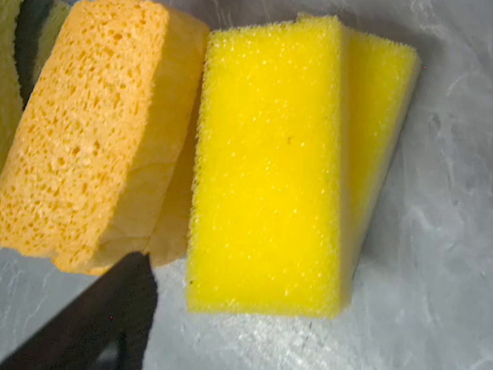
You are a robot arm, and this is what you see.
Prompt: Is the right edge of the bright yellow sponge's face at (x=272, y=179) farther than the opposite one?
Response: no

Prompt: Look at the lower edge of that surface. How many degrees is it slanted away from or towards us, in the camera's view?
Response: 1° towards us

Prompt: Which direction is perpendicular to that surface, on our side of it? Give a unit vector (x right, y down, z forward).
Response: [-0.48, -0.02, -0.88]

